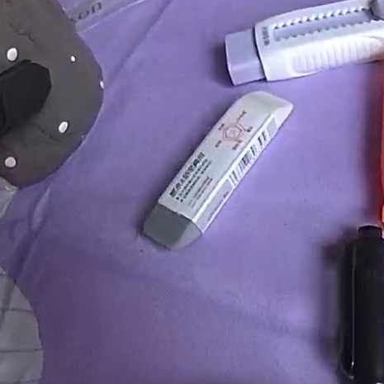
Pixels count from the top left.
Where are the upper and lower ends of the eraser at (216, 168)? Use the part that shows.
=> (277, 91) and (160, 247)
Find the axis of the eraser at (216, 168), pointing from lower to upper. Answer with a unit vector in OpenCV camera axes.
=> (0.58, -0.79, 0.20)
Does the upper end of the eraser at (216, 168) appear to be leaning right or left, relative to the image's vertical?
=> right
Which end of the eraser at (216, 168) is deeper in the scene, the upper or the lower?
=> the upper end
